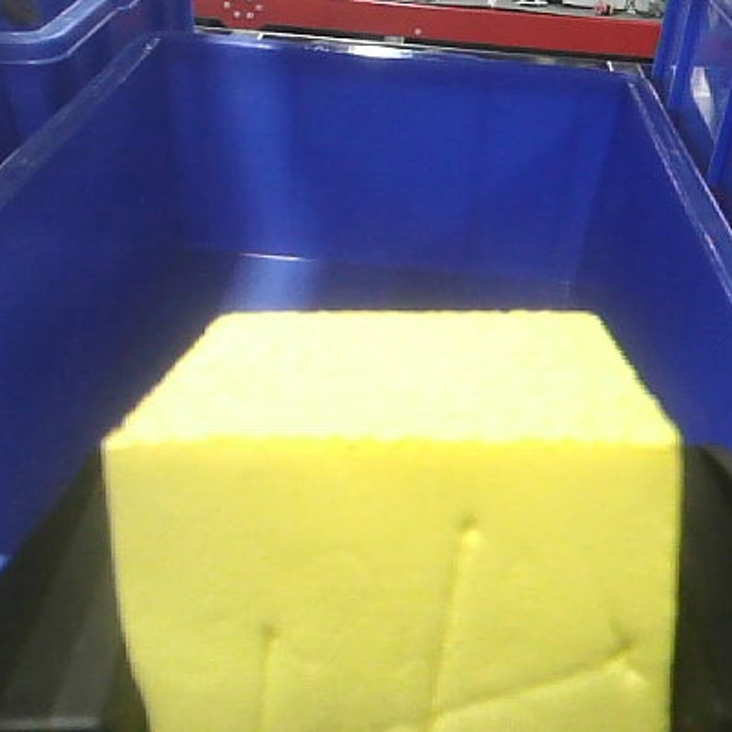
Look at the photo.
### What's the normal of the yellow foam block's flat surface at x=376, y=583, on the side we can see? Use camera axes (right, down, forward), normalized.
x=-0.02, y=0.46, z=-0.89

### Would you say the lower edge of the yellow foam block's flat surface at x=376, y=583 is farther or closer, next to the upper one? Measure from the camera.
Farther.

